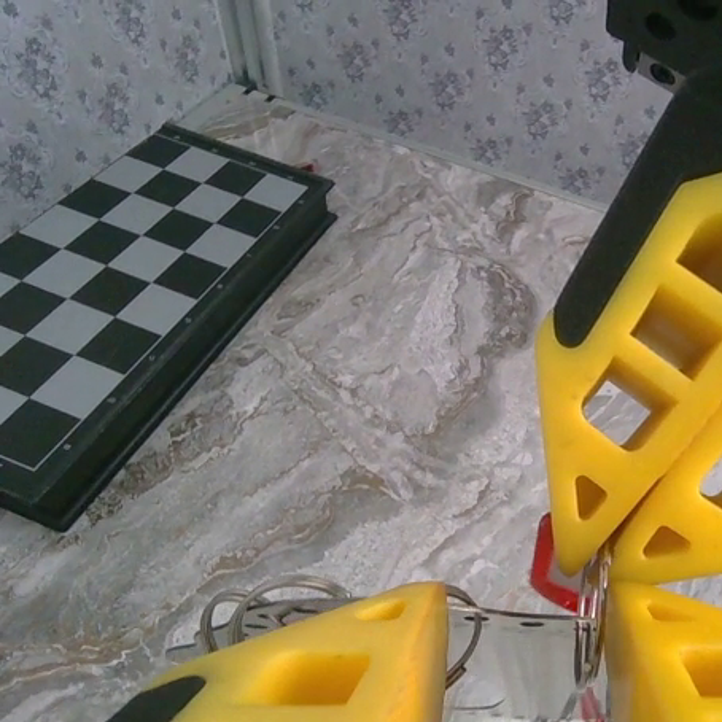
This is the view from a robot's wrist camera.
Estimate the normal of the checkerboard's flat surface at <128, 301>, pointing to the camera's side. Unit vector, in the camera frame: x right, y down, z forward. (-0.04, -0.61, -0.79)
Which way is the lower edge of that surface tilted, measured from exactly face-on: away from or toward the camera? toward
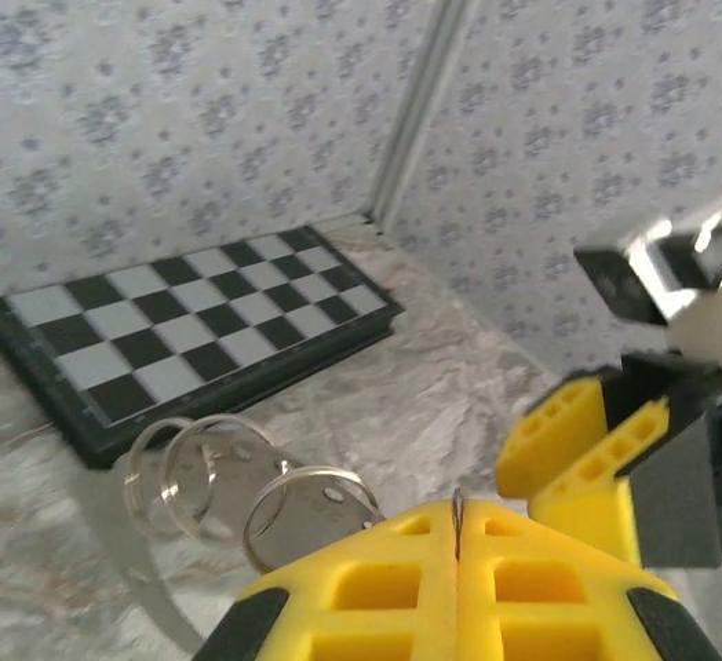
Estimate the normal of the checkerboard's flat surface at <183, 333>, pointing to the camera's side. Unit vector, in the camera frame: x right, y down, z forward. (0.29, -0.70, -0.65)
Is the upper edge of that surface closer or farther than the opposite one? farther
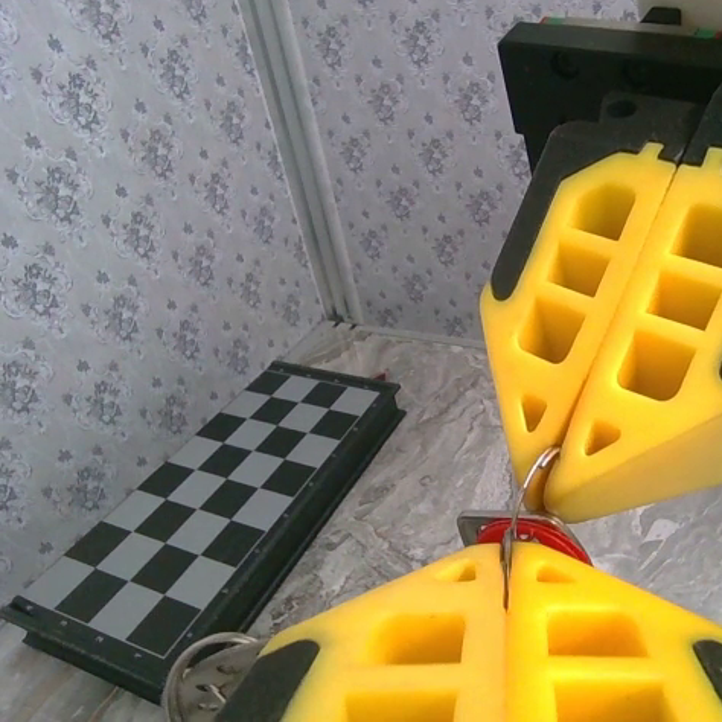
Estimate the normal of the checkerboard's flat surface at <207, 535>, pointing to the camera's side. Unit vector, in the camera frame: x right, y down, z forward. (-0.20, -0.80, -0.56)
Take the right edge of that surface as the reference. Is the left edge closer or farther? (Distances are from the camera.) farther
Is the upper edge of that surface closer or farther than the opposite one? farther
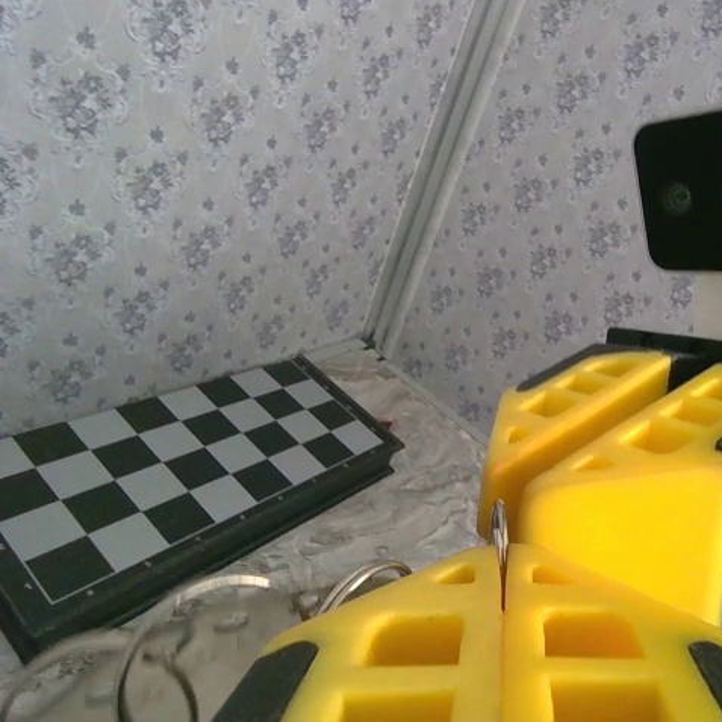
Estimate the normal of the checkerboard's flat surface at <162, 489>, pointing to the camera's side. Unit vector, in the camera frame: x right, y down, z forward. (0.27, -0.79, -0.55)
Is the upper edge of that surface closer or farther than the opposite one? farther
